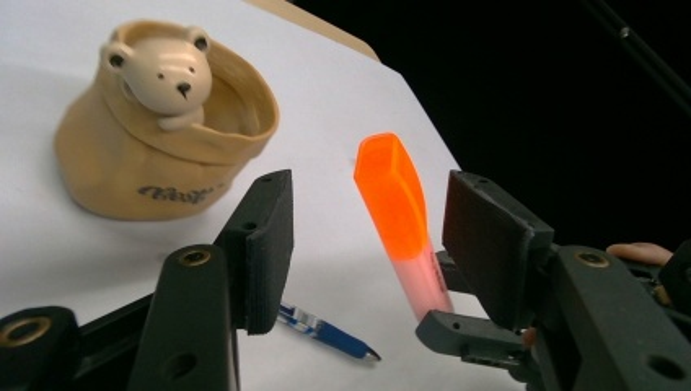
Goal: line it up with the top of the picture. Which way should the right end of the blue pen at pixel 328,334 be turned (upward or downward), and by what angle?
Turn it 26° upward.
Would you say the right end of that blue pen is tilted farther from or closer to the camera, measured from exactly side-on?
Farther from the camera.
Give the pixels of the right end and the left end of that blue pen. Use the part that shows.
380,359 and 279,309
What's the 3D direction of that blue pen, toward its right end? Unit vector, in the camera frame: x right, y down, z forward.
x=0.74, y=0.54, z=0.41
